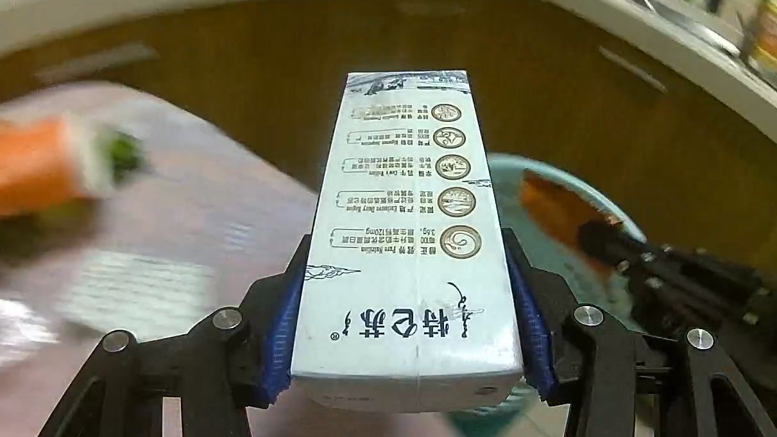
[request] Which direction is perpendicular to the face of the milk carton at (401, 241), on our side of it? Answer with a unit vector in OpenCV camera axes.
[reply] (-0.04, -0.61, -0.79)
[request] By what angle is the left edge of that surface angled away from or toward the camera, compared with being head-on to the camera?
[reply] Away from the camera by 1 degree.
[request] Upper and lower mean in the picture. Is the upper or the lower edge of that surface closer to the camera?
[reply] The lower edge.
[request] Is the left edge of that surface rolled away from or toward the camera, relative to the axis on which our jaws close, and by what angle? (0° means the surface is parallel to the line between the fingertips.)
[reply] Away from the camera by 1 degree.
